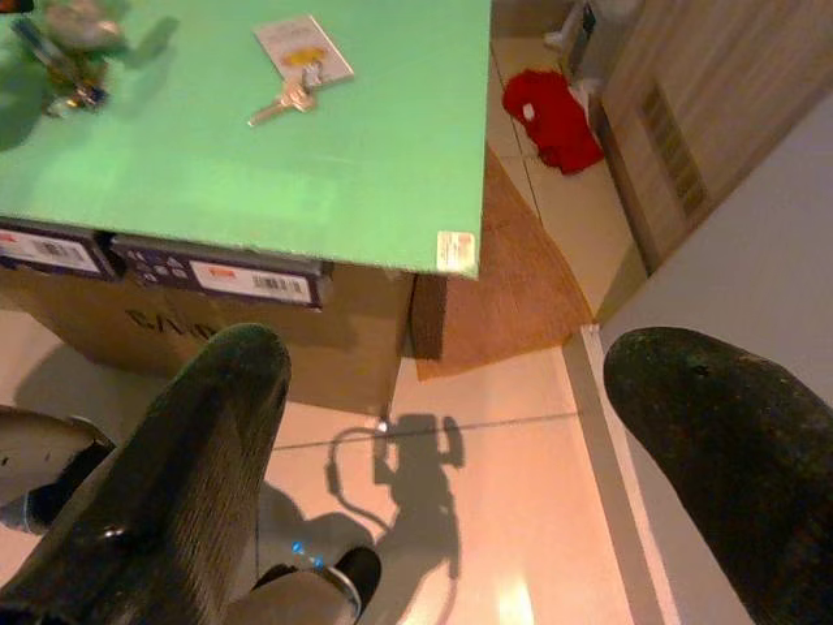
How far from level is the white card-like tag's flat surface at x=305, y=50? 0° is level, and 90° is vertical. 1°
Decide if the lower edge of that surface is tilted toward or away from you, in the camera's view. toward
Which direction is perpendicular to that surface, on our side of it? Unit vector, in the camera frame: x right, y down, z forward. x=0.08, y=-0.46, z=-0.88
